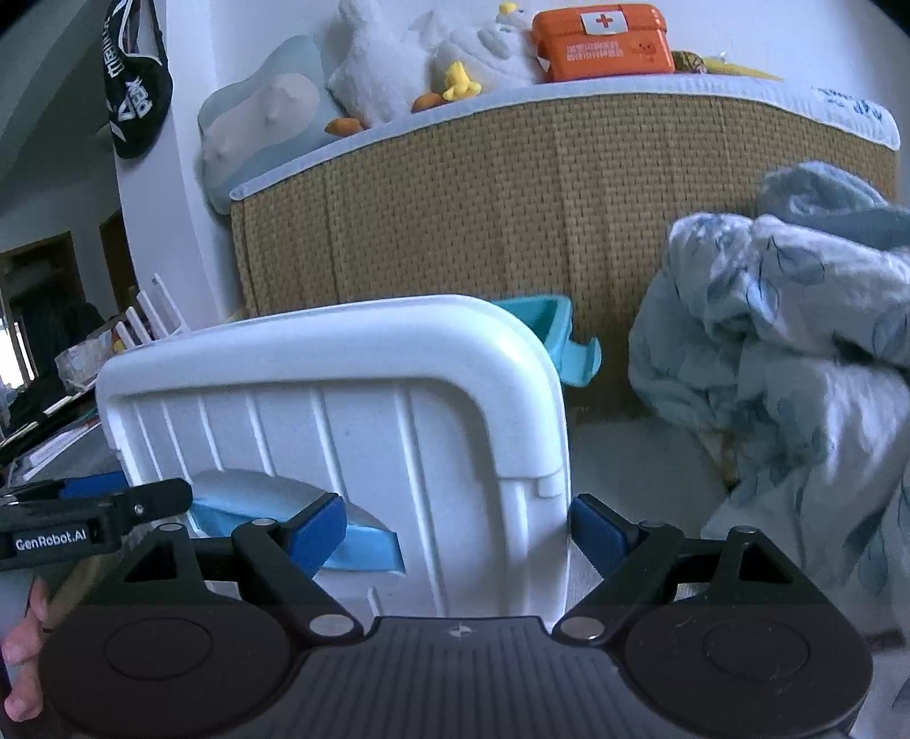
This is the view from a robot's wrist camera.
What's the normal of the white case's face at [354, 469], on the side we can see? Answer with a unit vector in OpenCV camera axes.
[-0.24, 0.25, -0.94]
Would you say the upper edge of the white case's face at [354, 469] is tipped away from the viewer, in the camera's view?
no
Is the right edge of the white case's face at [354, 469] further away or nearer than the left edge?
nearer
